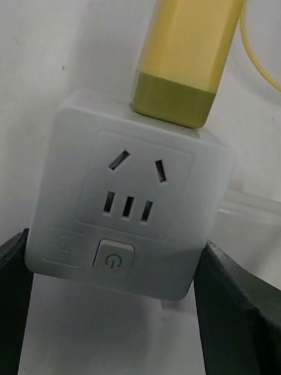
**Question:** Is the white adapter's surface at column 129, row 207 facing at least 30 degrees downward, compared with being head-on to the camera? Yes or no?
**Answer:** no

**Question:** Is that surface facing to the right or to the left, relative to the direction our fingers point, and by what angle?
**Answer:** 4 degrees to the right

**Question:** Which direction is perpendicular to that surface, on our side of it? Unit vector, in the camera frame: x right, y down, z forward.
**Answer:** [0.07, 0.26, -0.96]

